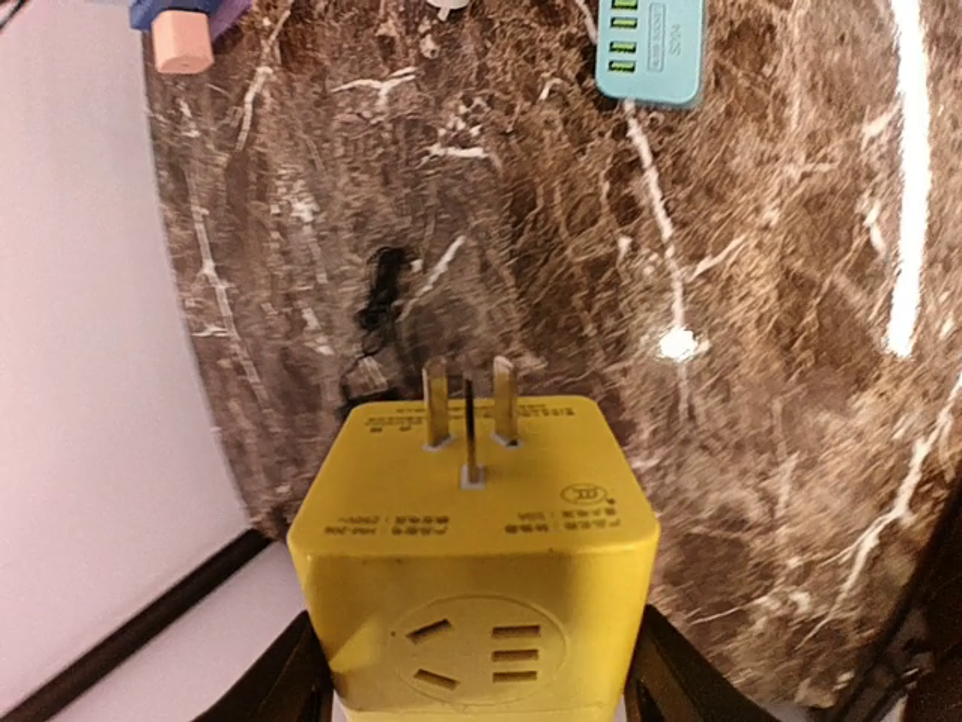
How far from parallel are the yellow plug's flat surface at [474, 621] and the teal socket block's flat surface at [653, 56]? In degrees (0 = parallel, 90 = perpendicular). 32°
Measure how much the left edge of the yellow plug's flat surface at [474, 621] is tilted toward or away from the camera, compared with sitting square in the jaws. 0°
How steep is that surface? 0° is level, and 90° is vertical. 30°
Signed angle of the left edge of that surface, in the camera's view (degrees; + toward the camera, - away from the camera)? 0
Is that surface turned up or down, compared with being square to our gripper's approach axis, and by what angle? 9° up
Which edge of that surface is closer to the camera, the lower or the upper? the upper edge
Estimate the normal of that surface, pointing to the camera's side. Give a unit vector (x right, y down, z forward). (0.01, 0.25, -0.97)
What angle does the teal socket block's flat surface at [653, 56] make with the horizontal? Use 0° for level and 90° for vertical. 1°
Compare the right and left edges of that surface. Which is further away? the left edge
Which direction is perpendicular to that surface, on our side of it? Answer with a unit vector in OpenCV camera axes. (-0.49, 0.37, -0.79)
